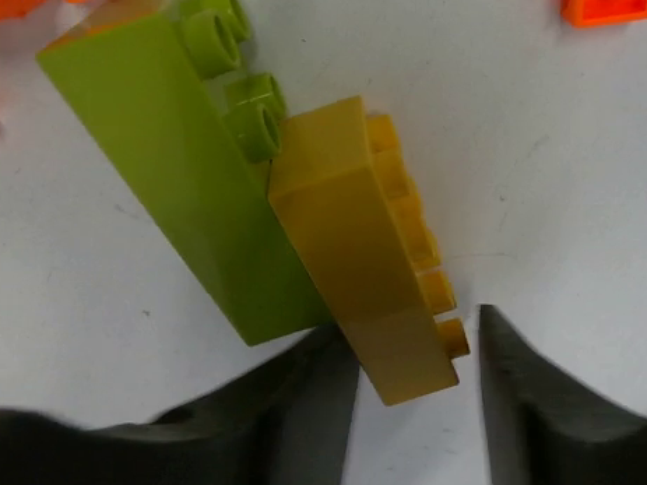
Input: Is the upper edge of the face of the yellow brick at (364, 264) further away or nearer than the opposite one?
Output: nearer
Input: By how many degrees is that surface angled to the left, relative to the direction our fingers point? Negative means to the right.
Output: -10
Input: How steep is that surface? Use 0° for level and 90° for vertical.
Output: 2°
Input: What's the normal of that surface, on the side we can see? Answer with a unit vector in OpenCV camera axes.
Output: x=-0.02, y=0.57, z=-0.82
